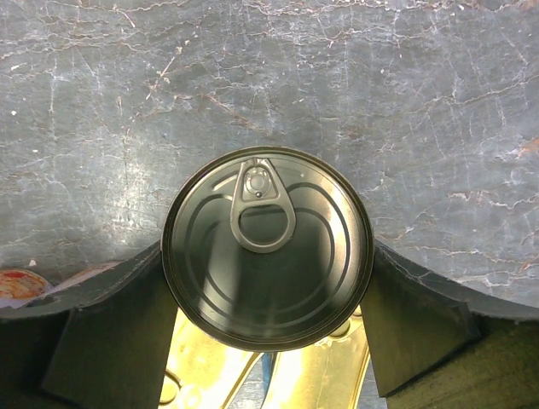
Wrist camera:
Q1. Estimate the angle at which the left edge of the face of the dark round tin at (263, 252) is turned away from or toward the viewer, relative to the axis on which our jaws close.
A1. 1 degree toward the viewer

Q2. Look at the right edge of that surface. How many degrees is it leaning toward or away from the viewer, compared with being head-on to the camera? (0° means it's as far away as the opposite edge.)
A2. 1 degree toward the viewer

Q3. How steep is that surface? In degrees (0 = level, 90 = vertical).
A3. 8 degrees

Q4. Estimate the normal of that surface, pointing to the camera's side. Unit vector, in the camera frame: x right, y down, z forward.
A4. x=0.01, y=-0.01, z=-1.00

